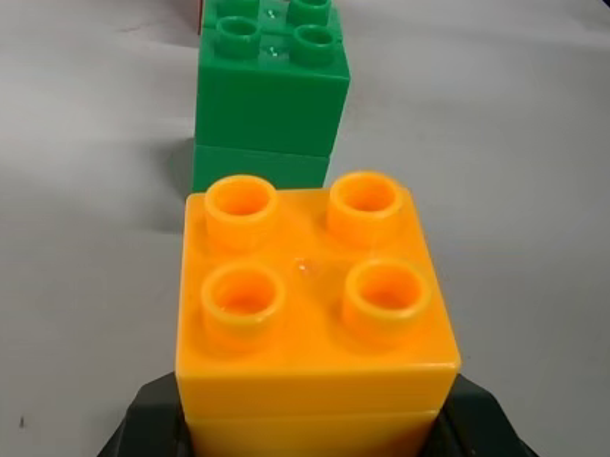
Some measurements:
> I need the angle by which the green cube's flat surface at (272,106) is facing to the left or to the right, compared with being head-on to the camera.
right by 3°
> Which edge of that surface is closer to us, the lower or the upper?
upper
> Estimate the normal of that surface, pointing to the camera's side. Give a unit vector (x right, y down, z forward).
(0.09, 0.62, -0.78)
